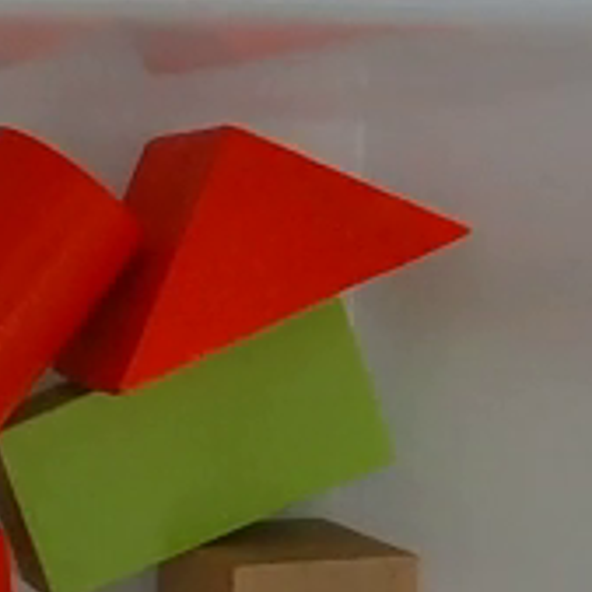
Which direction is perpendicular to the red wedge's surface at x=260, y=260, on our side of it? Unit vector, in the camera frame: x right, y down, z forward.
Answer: [0.48, 0.08, -0.87]
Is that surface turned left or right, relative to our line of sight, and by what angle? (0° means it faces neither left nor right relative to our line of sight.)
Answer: 27° right
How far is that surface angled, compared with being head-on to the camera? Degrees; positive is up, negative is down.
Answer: -3
